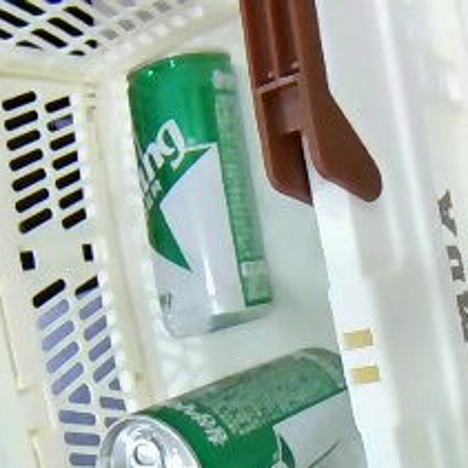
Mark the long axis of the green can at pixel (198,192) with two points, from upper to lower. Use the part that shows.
(177,55) and (224,328)
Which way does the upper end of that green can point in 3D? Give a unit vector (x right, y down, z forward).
(-0.19, -0.98, 0.07)
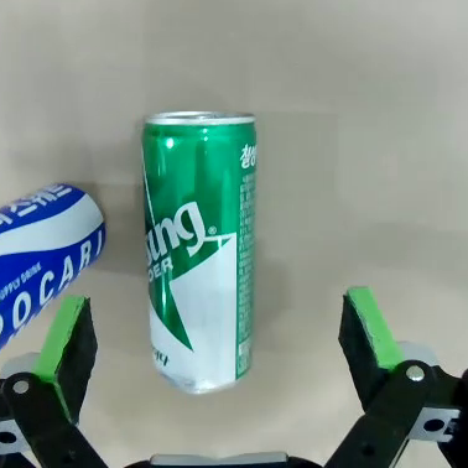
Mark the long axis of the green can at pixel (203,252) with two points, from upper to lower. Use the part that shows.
(206,111) and (201,393)
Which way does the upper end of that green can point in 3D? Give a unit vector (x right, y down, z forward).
(0.04, -0.94, -0.33)
